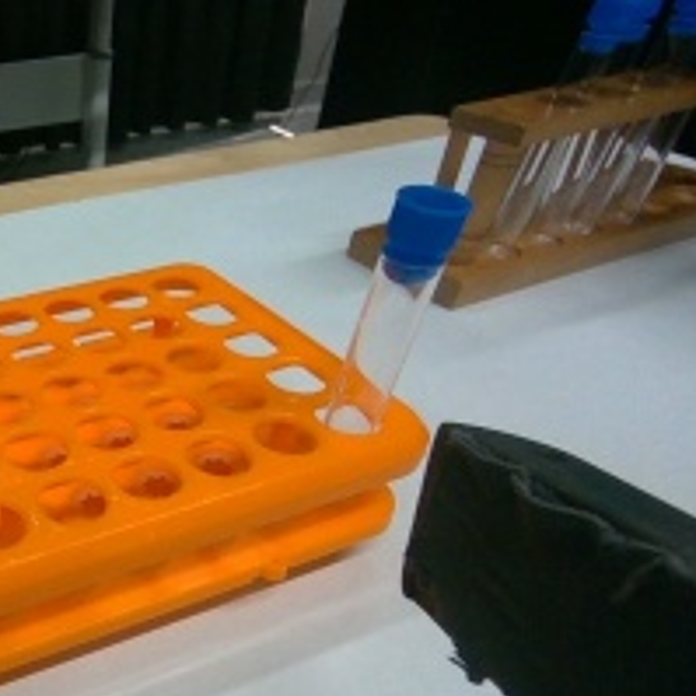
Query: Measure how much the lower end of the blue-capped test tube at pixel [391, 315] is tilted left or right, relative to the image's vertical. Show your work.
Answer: Ends: lower [347, 432]; upper [439, 187]
Result: 20 degrees left.
